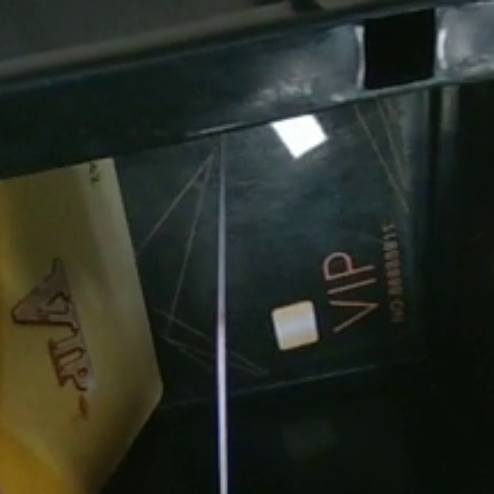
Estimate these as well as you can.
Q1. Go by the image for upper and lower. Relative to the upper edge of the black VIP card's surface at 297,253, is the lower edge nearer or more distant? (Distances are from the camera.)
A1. more distant

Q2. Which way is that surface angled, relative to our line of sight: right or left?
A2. right

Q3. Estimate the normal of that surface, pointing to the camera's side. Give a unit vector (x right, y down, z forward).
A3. x=0.18, y=0.52, z=-0.84

